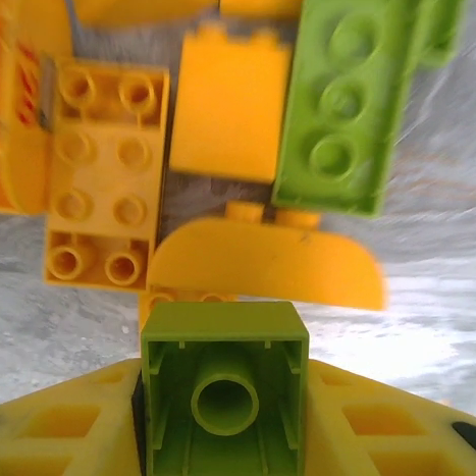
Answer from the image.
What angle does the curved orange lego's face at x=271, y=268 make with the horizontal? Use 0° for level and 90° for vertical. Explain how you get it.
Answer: Normal (right, down, forward): x=0.05, y=0.10, z=-0.99
Up: x=0.07, y=0.12, z=-0.99
Result: 1 degree
